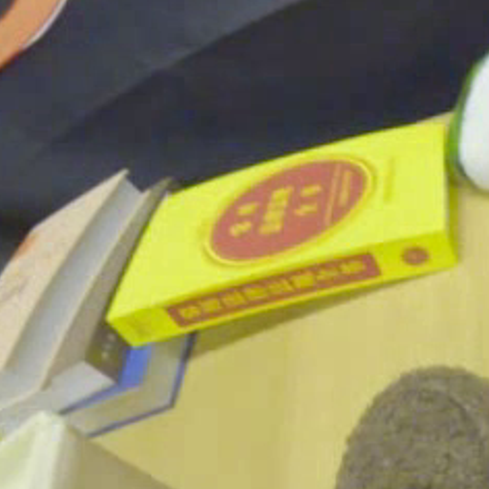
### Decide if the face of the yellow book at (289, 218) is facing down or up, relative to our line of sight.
up

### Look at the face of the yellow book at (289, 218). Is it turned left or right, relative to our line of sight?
left

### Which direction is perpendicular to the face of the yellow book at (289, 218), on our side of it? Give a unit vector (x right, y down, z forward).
[-0.45, -0.72, -0.53]

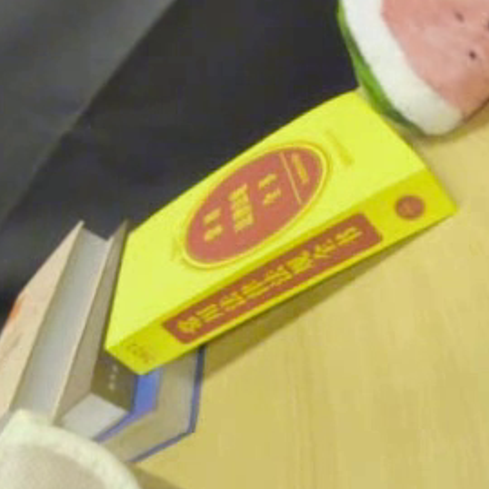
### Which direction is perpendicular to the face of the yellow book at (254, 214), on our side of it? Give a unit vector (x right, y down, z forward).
[-0.62, -0.63, -0.46]

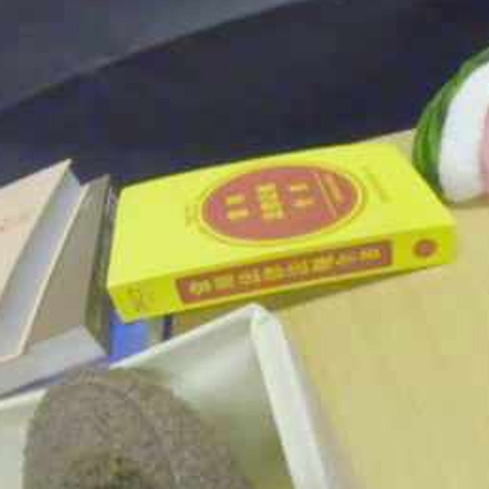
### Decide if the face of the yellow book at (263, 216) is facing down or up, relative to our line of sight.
up

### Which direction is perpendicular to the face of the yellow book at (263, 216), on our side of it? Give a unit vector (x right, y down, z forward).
[-0.19, -0.80, -0.57]

